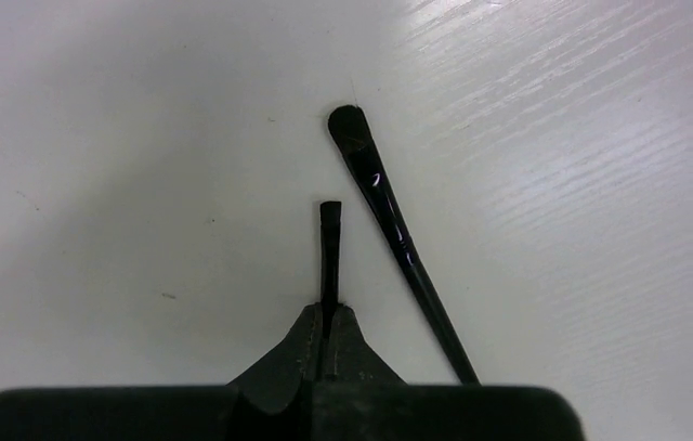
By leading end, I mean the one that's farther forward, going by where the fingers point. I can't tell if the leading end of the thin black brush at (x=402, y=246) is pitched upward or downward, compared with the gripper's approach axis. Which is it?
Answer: Upward
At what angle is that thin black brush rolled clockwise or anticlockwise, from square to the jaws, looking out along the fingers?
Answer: Anticlockwise by 27 degrees
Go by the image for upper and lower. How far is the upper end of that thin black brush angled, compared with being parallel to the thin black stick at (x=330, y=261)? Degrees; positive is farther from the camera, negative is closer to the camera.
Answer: -1
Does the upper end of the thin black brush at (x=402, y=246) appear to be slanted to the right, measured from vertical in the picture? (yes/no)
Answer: No
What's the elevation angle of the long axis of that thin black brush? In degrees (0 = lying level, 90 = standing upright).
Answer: 1 degree
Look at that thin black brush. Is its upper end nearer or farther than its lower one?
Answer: Nearer
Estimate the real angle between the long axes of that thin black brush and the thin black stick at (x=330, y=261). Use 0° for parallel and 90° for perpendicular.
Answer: 28 degrees
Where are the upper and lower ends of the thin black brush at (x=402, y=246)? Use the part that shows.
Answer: (x=337, y=108) and (x=468, y=386)
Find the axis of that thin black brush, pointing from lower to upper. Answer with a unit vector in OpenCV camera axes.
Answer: x=-0.44, y=-0.83, z=-0.34
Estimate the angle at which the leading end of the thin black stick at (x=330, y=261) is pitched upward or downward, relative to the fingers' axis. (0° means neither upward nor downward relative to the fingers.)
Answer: Upward by 68 degrees
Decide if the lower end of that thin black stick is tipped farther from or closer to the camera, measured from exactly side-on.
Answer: Farther from the camera
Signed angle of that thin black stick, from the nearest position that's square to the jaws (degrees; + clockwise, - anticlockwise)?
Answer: 3
